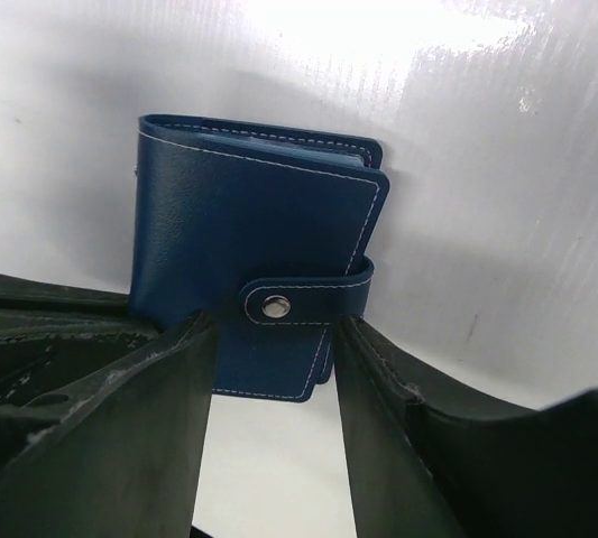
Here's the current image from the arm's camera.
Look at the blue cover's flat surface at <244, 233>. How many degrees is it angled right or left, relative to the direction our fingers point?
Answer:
left by 3°
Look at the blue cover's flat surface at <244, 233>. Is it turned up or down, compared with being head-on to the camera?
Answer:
down
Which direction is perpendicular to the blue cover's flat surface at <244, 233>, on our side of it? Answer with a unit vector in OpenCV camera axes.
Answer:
[0.01, 0.43, -0.90]
